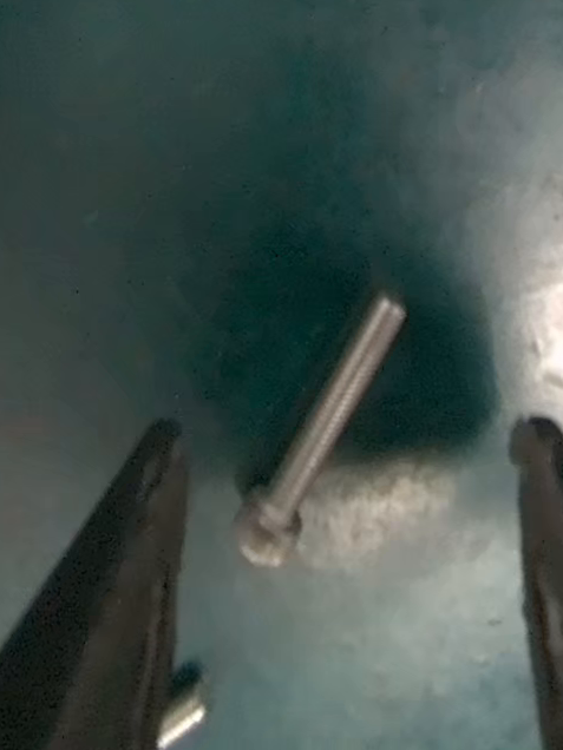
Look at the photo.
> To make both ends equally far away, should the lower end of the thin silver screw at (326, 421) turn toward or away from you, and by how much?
Turn it toward me by 28°
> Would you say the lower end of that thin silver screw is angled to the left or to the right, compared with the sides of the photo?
To the left
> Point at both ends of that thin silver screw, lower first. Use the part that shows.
(245, 558) and (396, 299)
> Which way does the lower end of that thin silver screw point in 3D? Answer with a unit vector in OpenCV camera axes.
x=-0.48, y=0.75, z=0.45
